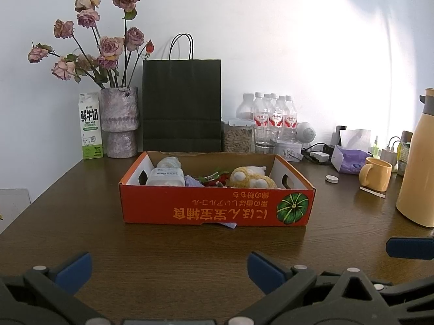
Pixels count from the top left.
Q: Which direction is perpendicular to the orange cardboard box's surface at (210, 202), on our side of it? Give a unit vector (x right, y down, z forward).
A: x=0.08, y=0.32, z=-0.94
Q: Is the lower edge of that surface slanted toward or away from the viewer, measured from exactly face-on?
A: away
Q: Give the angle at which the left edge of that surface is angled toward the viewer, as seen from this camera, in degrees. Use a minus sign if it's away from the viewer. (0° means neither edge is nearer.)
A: 3
